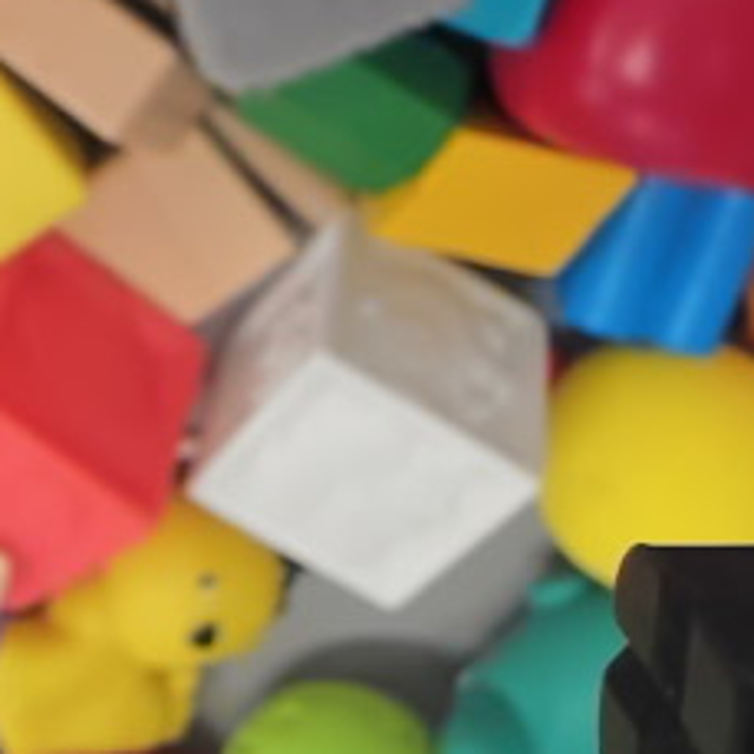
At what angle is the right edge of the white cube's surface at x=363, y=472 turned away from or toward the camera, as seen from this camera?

Toward by 5 degrees

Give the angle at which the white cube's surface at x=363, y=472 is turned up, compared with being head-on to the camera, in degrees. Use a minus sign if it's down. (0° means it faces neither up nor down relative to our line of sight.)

-43

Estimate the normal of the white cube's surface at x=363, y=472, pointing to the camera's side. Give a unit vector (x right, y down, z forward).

(-0.05, 0.64, -0.77)

